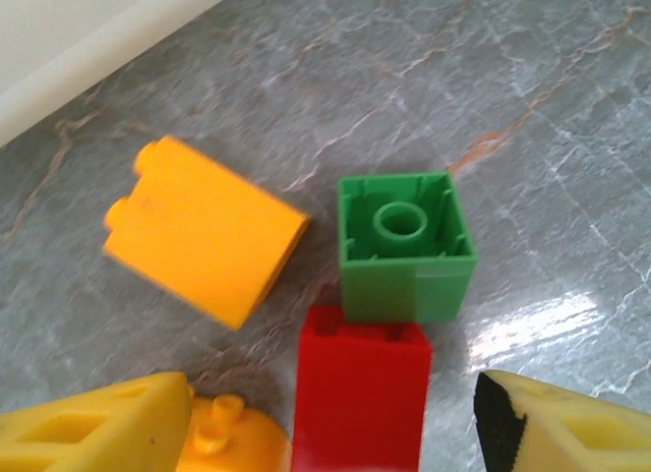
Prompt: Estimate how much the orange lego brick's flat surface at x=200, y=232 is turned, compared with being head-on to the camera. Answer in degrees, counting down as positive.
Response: 3

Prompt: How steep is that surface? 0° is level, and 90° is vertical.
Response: 1 degree

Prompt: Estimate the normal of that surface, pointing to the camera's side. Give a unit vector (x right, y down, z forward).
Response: x=-0.05, y=0.06, z=-1.00

